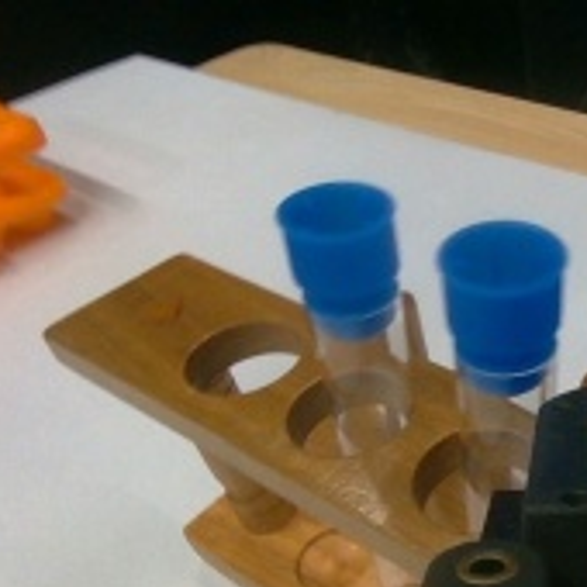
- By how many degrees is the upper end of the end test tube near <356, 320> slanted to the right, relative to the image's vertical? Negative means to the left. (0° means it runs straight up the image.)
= -11
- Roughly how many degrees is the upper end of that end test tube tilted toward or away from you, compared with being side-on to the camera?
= Toward by 41 degrees
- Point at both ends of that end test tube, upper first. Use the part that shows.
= <330, 183> and <381, 449>
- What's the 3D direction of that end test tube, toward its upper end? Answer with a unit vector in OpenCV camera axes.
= x=-0.17, y=-0.78, z=-0.60
